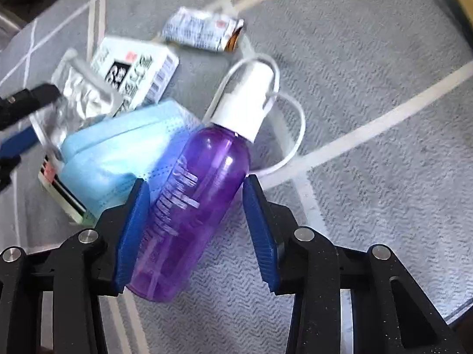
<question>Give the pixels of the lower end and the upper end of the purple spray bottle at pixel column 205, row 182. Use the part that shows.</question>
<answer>column 143, row 297 and column 262, row 62</answer>
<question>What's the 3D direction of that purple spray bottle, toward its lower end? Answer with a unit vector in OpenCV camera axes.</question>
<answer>(-0.43, 0.90, -0.05)</answer>
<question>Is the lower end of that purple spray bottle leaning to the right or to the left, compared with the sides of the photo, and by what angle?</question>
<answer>27 degrees left.</answer>
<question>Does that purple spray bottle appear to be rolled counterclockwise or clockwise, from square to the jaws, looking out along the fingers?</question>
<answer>CW.</answer>
